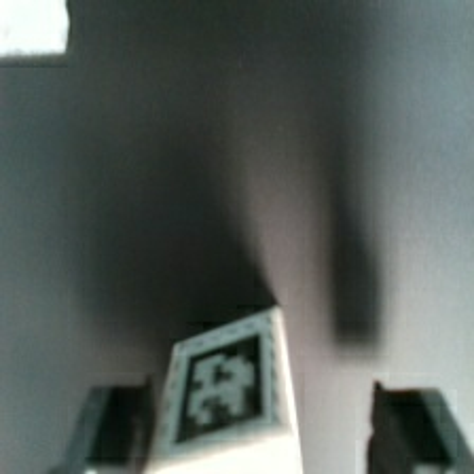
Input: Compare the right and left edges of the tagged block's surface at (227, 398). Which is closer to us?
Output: Right.
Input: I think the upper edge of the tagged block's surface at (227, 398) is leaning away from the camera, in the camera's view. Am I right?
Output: Yes.
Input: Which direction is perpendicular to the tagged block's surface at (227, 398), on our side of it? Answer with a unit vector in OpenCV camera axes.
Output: [-0.30, -0.91, -0.30]
